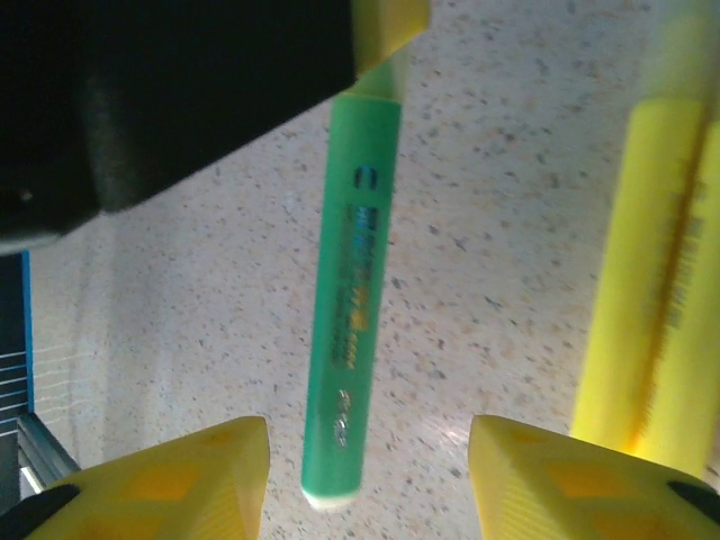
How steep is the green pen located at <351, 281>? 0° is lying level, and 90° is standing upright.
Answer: 0 degrees
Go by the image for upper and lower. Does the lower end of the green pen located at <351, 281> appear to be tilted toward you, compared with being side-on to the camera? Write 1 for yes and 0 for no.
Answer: 0
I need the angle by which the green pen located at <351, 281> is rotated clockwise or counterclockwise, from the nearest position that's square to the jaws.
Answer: CW by 6 degrees
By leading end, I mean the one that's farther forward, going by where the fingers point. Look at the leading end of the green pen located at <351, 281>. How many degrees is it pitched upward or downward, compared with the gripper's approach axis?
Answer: Up by 74 degrees
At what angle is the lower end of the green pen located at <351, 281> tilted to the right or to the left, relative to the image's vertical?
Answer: Left by 5 degrees
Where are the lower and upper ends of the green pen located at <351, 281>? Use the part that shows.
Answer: <330, 508> and <372, 59>
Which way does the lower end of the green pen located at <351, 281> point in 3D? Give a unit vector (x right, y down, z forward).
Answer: x=-0.10, y=0.98, z=0.16
